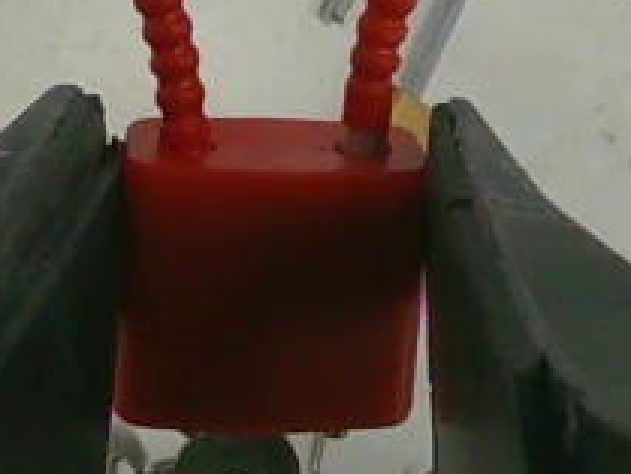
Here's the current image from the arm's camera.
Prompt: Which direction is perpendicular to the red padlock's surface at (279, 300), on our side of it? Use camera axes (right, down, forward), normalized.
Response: x=0.17, y=0.46, z=-0.87

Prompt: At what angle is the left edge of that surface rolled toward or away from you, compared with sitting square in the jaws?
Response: 11 degrees toward me

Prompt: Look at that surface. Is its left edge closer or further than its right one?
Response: closer

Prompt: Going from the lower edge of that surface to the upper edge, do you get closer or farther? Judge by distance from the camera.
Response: closer

